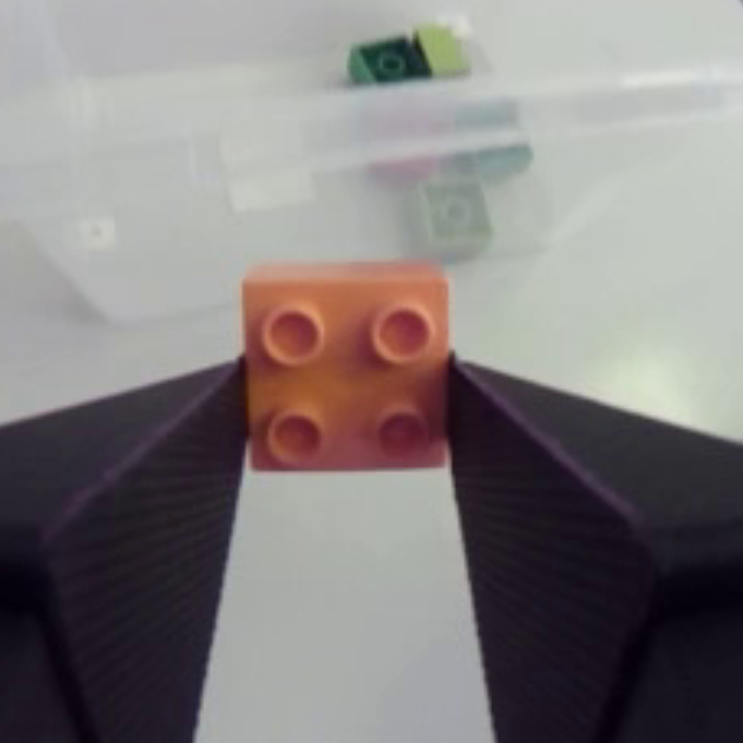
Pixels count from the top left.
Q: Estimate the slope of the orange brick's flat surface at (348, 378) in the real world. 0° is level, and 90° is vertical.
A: 31°.
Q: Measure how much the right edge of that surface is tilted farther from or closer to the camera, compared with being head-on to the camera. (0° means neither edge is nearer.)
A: Farther from the camera by 1°.
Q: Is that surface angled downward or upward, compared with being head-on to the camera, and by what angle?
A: Downward by 15°.
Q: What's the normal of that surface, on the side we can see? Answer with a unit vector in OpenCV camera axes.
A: x=0.05, y=0.25, z=-0.97
